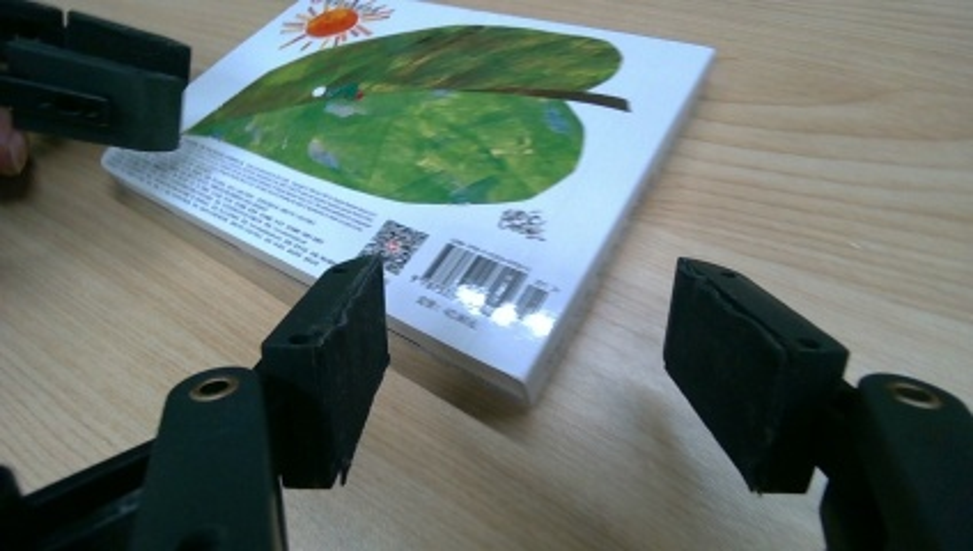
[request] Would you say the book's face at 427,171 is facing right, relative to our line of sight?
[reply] No.
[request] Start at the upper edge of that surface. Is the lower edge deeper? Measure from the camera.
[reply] No.
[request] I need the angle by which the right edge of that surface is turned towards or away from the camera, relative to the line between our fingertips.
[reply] Towards by 9°.
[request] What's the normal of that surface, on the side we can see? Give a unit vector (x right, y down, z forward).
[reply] (-0.15, -0.55, -0.82)
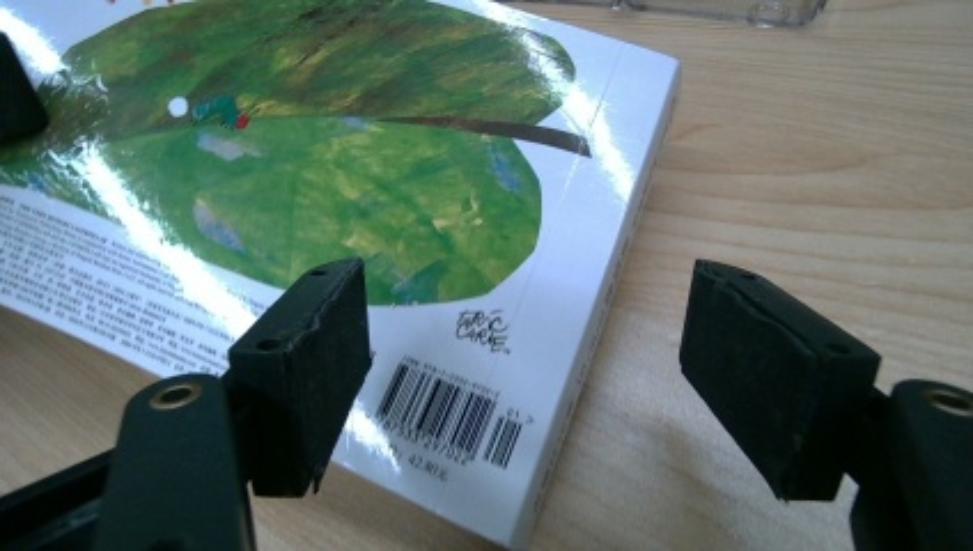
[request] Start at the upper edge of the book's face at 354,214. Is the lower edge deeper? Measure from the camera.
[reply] No.
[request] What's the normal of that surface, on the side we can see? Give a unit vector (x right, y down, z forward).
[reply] (-0.05, -0.33, -0.94)
